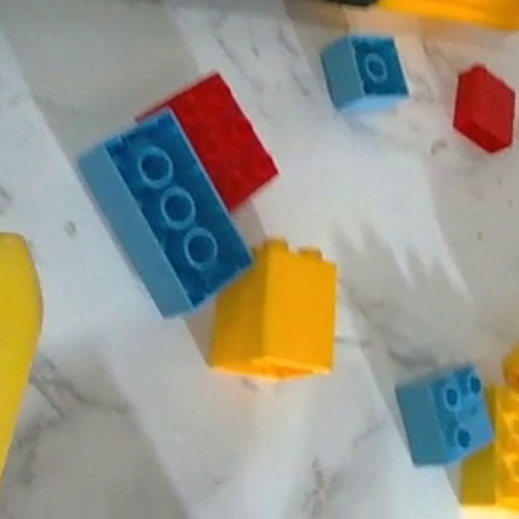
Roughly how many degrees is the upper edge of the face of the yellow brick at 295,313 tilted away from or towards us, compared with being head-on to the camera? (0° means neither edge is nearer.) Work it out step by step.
Normal (right, down, forward): (0.57, -0.17, -0.81)
Result: 9° away

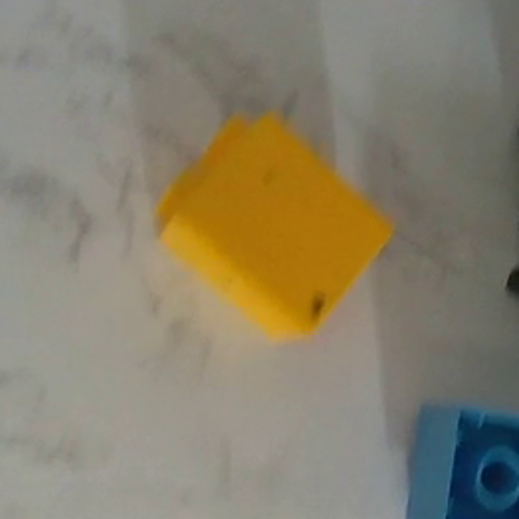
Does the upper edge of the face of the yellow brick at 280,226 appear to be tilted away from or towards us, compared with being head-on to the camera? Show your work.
Normal (right, down, forward): (0.23, -0.13, -0.97)
Result: away

